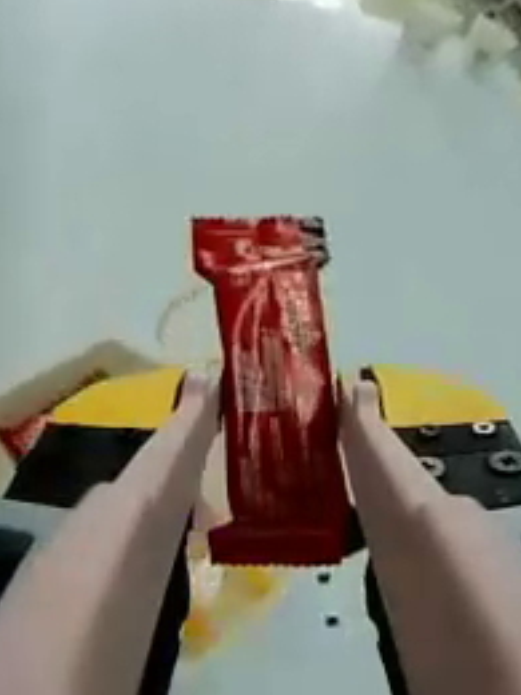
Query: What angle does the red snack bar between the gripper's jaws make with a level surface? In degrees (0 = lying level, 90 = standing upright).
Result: 3 degrees
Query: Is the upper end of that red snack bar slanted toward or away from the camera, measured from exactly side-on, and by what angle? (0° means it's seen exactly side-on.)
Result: away by 17 degrees
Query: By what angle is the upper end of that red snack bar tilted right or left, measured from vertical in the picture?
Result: left by 7 degrees
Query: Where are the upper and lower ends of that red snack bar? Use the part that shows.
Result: (254,216) and (299,567)
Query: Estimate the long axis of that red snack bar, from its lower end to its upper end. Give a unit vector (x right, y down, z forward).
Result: (-0.10, -0.93, 0.34)
